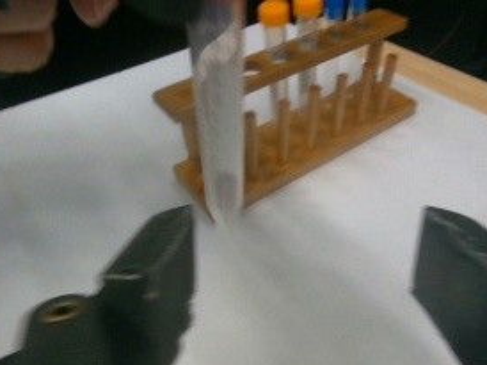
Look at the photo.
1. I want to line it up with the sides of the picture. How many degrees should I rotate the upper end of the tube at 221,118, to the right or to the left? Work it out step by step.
Ends: upper 214,0; lower 226,223
Result: Turn it 3 deg to the right
